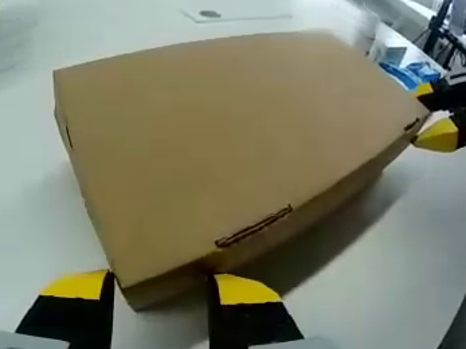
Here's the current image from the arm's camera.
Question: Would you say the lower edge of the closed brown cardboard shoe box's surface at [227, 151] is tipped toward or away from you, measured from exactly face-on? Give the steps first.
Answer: Normal (right, down, forward): [0.21, -0.59, -0.78]
Result: toward

